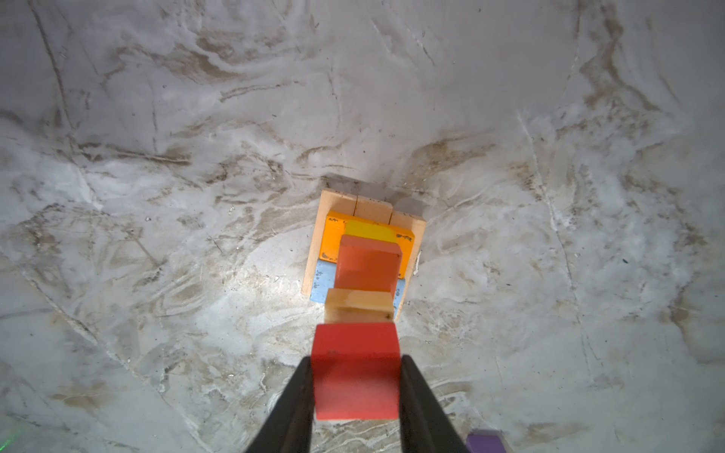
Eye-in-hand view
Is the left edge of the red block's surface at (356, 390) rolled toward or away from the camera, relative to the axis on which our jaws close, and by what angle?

away by 1°

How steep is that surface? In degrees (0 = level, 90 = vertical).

1°

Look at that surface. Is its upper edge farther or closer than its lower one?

closer

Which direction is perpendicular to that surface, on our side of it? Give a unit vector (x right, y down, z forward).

(0.02, 0.27, -0.96)

